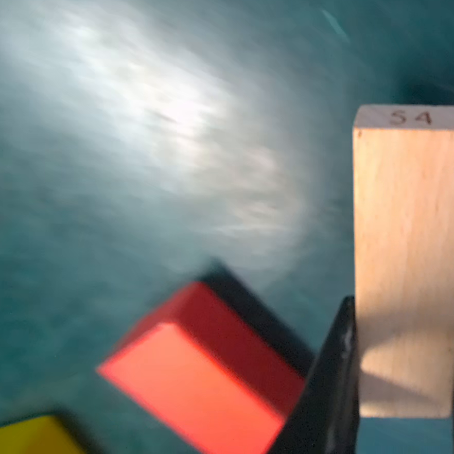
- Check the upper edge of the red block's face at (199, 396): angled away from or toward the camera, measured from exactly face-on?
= Toward.
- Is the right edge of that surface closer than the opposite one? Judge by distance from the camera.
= Yes.
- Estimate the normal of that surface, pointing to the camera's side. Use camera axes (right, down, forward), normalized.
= (-0.35, 0.54, -0.77)
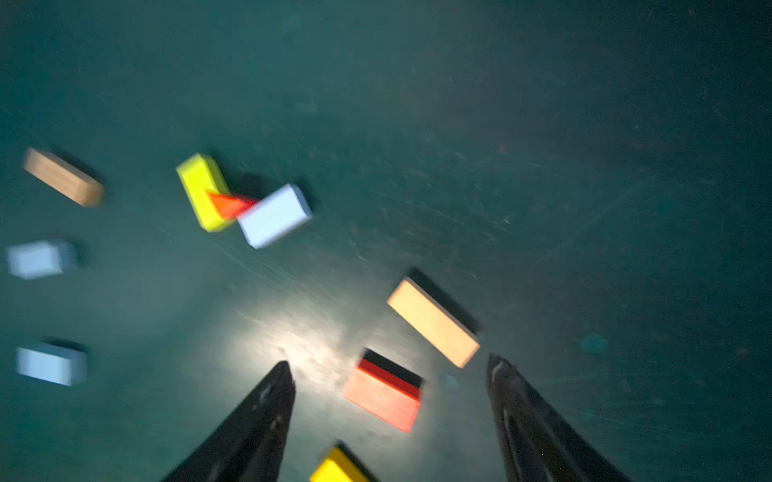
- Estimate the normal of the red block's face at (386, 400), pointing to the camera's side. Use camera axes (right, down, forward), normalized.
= (-0.20, 0.04, -0.98)
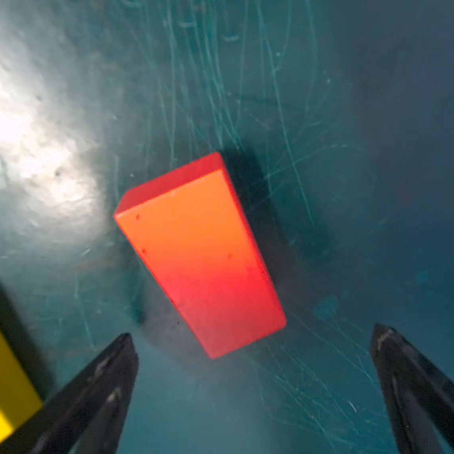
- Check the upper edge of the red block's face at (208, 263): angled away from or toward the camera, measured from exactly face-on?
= Toward.
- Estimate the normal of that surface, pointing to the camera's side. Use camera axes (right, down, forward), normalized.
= (0.08, 0.48, -0.87)
